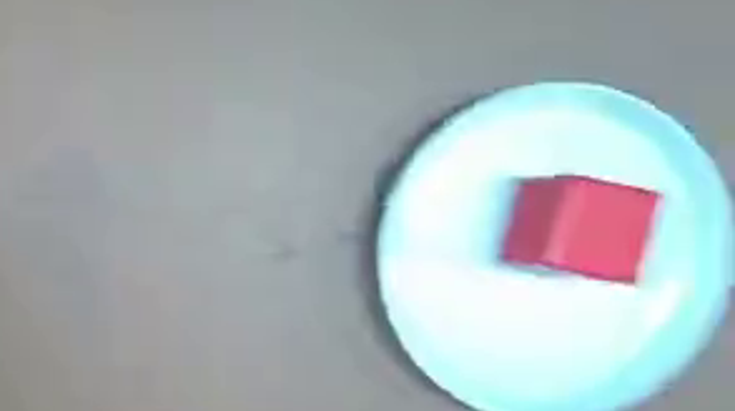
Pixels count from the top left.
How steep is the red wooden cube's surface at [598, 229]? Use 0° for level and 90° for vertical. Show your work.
Normal (right, down, forward): x=0.26, y=-0.01, z=-0.97
Up: x=0.35, y=0.02, z=-0.94
Result: 6°
